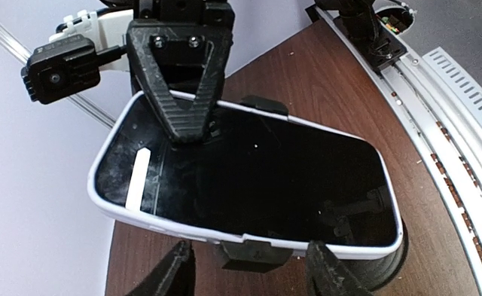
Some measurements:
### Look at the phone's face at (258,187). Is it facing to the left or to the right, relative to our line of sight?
right

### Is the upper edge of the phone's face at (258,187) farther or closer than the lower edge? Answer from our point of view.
farther

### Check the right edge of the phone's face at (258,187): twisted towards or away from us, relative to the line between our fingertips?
away

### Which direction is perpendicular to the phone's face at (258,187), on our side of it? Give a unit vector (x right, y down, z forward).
x=0.20, y=-0.58, z=-0.79

